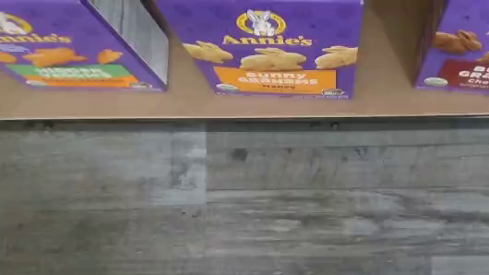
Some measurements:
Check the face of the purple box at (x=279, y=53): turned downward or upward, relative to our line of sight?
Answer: down
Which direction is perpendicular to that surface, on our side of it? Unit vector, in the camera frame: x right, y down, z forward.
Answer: x=-0.06, y=0.97, z=-0.23
